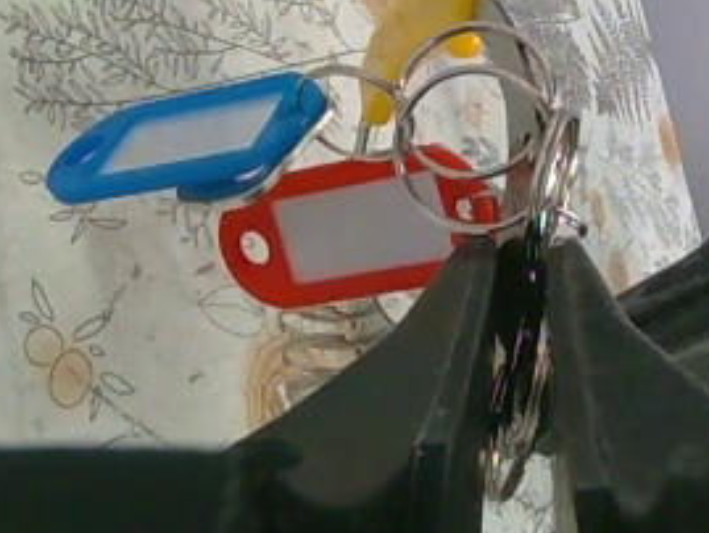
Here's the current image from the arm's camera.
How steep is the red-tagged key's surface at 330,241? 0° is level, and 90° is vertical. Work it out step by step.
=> Normal (right, down, forward): [-0.34, 0.34, -0.88]
Up: [0.82, -0.16, -0.55]
Result: 82 degrees
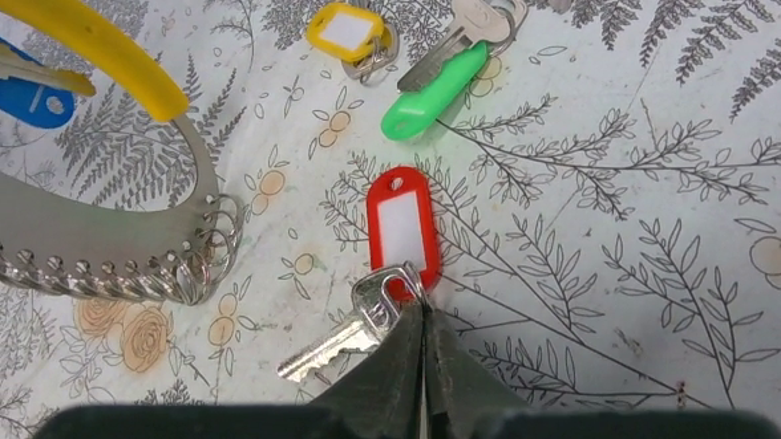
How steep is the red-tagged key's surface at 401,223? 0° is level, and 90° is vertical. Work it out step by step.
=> Normal (right, down, forward): [-0.46, -0.42, -0.78]
Up: [-0.49, -0.39, -0.78]
Result: 3 degrees
